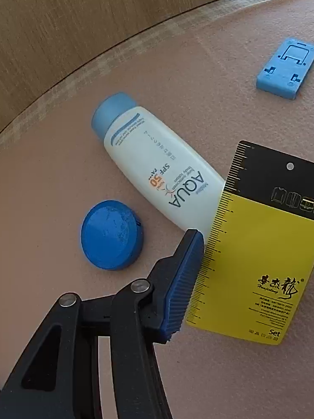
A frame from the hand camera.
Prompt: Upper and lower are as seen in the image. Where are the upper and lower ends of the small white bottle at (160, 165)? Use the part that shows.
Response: (106, 99) and (219, 227)

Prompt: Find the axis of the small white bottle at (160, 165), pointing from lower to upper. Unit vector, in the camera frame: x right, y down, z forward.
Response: x=-0.60, y=-0.70, z=0.39

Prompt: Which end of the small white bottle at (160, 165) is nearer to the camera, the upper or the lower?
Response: lower

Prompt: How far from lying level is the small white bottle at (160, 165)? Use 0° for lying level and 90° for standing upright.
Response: 5 degrees

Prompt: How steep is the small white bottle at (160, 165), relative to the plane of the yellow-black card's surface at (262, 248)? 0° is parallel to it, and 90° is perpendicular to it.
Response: 9 degrees

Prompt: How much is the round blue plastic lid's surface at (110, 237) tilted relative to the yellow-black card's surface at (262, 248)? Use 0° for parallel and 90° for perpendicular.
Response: 20 degrees

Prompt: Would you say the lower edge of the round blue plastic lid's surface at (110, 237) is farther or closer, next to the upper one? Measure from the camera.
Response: closer

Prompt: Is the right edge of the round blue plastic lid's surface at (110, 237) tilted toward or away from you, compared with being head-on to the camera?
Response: toward

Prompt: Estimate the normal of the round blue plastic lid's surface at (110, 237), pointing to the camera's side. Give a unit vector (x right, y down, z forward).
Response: x=-0.37, y=-0.24, z=-0.90

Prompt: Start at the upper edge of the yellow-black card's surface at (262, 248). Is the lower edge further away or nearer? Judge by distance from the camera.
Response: further away

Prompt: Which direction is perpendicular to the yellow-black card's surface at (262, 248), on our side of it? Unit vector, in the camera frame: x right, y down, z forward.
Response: x=-0.45, y=0.10, z=-0.89

